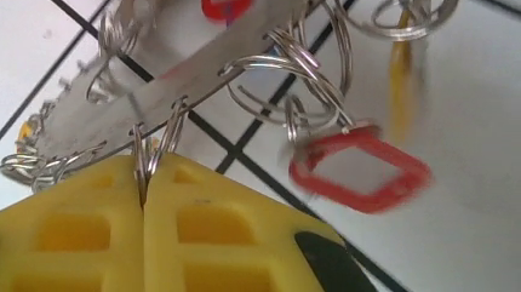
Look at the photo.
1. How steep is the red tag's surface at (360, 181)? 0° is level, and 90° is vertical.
1 deg
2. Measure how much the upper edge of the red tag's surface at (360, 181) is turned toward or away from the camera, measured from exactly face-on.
Away from the camera by 5 deg
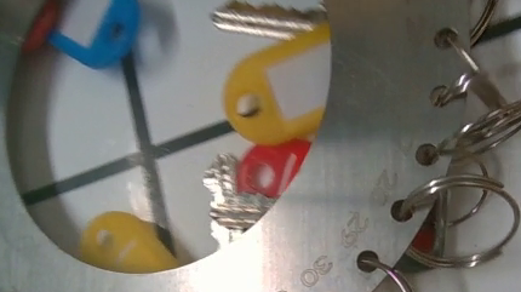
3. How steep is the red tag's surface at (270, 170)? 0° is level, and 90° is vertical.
9 deg
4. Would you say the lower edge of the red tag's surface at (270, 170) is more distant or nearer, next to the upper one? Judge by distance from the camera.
Nearer
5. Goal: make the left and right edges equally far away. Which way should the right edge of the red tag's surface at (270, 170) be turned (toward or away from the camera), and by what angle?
Turn it away from the camera by 25 deg
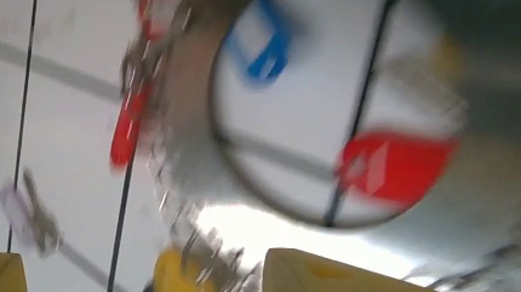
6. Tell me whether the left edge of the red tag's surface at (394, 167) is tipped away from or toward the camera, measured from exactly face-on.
Away from the camera
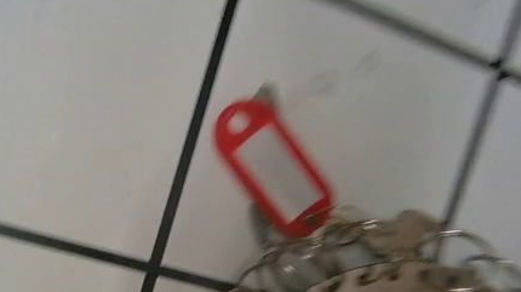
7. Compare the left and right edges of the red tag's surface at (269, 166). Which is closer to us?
The left edge
